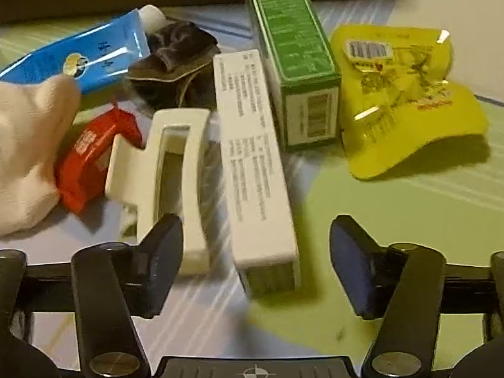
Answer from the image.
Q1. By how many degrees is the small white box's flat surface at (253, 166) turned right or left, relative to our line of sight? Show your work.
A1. Normal (right, down, forward): x=-0.11, y=-0.54, z=-0.84
Result: 7° left

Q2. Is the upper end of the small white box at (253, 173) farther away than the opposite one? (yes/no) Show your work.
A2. Ends: upper (239, 51); lower (268, 294)
Axis, lower to upper (right, down, forward): x=-0.10, y=-0.83, z=0.54
Result: Yes

